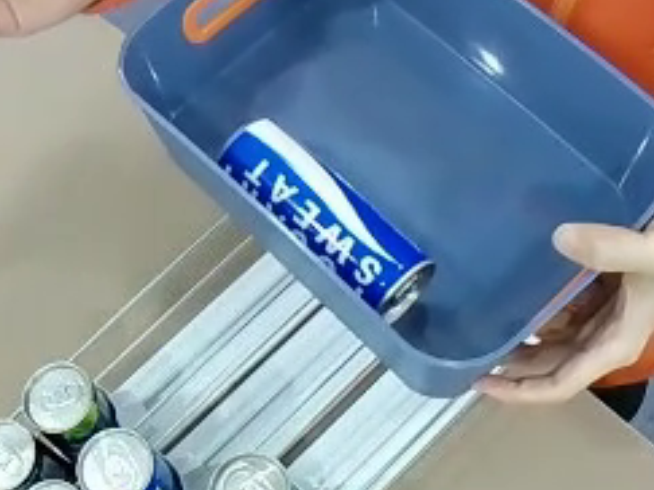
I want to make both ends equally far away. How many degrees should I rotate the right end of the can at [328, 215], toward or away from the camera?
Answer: turn it 20° away from the camera
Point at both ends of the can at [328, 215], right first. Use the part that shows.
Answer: [419, 297] and [235, 134]
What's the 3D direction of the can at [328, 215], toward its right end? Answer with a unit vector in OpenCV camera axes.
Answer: x=0.70, y=0.63, z=-0.33
